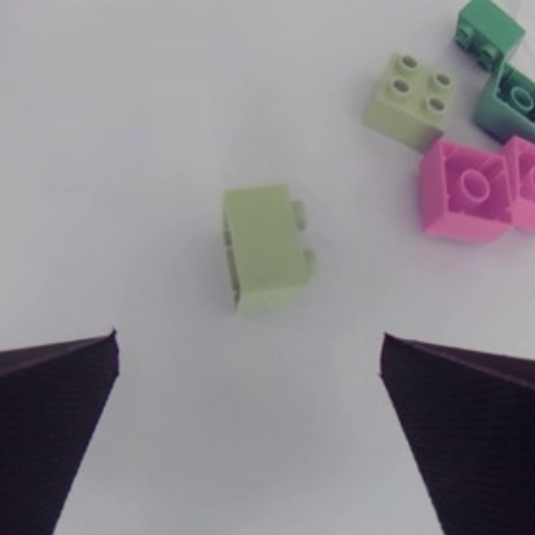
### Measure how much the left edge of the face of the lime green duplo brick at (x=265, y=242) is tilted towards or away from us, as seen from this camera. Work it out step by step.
Normal (right, down, forward): x=0.09, y=-0.28, z=-0.96
Result: Towards us by 5°

